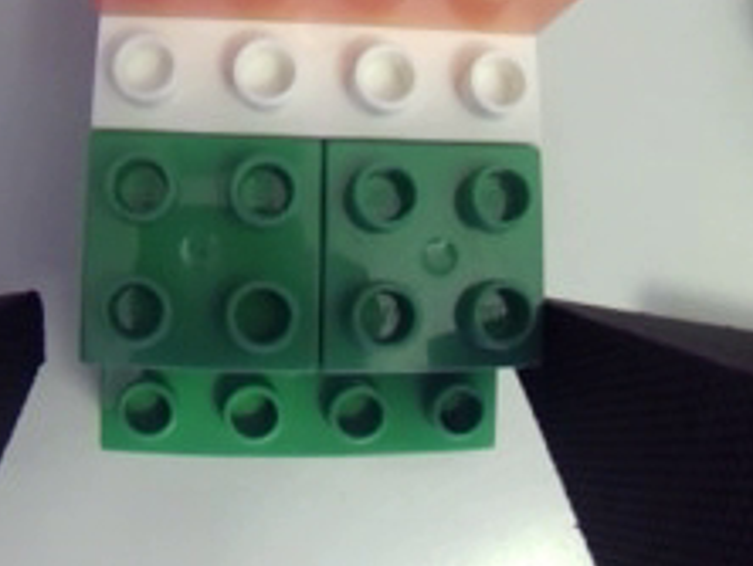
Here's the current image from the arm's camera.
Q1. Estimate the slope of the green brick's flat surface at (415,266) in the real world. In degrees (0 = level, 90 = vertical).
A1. 6 degrees

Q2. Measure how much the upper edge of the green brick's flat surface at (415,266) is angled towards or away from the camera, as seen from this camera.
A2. towards the camera by 4 degrees

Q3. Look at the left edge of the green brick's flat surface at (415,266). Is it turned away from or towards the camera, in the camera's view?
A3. towards the camera

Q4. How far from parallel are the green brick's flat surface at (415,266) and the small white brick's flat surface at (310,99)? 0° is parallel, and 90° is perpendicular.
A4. 4 degrees

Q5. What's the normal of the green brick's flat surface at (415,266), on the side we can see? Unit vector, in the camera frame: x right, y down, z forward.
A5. [0.24, 0.09, -0.97]

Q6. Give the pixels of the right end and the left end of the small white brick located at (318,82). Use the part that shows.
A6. (542,94) and (94,72)

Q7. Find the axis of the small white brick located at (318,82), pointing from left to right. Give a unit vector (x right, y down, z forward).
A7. [0.98, 0.02, 0.18]

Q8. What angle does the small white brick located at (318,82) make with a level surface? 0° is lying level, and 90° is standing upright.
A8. 1 degree

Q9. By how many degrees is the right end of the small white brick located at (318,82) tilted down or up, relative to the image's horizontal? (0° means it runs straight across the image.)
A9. down by 3 degrees

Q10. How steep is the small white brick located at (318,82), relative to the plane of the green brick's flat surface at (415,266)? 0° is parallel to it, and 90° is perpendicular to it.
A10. 4 degrees

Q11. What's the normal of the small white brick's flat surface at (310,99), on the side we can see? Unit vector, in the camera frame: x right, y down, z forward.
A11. [0.18, 0.07, -0.98]

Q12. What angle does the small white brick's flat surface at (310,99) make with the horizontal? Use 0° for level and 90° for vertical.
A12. 4 degrees

